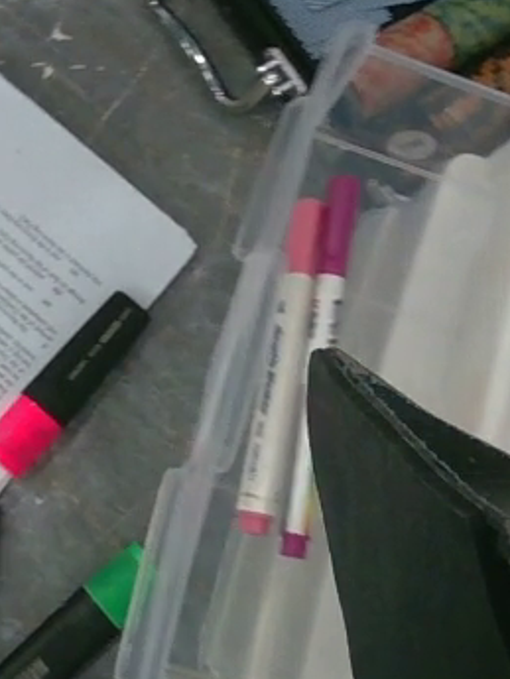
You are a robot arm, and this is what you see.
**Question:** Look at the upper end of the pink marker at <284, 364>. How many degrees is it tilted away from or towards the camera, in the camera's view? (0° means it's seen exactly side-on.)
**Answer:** 13 degrees away from the camera.

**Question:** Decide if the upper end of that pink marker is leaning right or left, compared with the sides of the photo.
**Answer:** Right.

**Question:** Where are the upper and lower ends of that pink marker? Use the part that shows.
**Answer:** <311, 199> and <257, 535>

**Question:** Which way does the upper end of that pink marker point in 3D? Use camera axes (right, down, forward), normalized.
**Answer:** (0.17, -0.96, 0.23)

